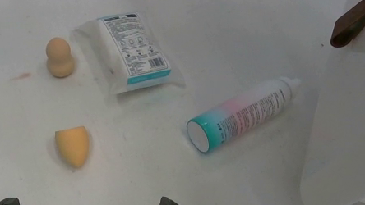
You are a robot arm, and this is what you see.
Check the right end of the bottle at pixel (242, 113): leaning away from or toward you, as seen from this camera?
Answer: Away.
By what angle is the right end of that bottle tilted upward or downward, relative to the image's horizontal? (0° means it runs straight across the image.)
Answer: 29° up.
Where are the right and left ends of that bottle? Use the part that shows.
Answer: (300, 81) and (191, 141)
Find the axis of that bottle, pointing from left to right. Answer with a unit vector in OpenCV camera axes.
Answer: x=0.79, y=-0.40, z=0.45
